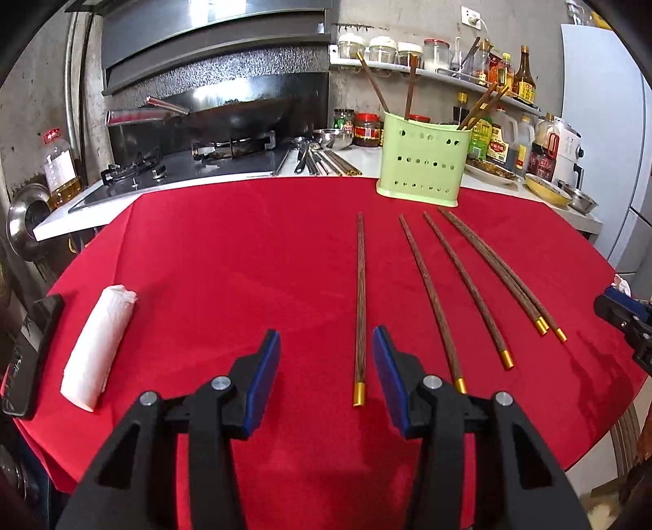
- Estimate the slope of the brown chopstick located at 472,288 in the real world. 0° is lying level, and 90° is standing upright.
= 0 deg
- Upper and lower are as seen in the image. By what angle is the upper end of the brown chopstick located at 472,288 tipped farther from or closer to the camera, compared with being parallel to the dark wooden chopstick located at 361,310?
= 4 deg closer to the camera
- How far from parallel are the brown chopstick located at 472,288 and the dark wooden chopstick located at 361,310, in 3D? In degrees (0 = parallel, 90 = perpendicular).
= 6 deg
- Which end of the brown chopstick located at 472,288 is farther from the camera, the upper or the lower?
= the upper end
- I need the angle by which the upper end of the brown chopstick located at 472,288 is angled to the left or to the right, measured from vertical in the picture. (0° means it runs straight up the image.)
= 29 deg to the left
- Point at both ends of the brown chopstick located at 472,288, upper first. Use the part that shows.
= 423,212 and 510,368
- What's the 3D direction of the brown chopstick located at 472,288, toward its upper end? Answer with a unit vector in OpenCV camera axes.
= (0.00, -0.61, 0.79)
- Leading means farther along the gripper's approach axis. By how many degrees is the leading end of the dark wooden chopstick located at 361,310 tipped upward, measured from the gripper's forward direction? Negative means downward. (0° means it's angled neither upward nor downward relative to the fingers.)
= 25
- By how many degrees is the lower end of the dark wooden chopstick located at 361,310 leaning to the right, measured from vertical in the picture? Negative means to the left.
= 0
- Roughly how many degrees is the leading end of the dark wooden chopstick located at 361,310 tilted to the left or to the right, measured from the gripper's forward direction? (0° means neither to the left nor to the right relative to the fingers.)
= 7 deg to the right
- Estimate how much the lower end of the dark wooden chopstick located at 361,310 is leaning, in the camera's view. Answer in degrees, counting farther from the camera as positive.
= -51
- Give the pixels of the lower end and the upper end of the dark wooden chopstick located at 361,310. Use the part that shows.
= 358,407 and 360,213
